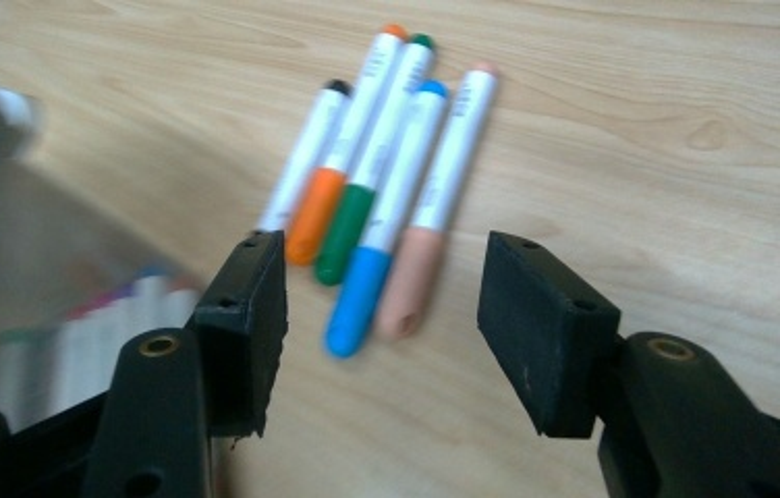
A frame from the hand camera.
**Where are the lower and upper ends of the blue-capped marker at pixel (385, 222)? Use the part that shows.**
(337, 356) and (436, 81)

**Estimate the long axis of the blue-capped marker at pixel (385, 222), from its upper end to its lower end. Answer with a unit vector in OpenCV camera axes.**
x=-0.32, y=0.91, z=-0.26

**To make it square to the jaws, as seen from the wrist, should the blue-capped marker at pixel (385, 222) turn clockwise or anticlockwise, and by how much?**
Turn it 23 deg anticlockwise

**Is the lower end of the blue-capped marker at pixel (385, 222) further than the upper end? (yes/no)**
No

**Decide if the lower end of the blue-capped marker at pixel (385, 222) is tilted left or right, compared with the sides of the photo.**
Left

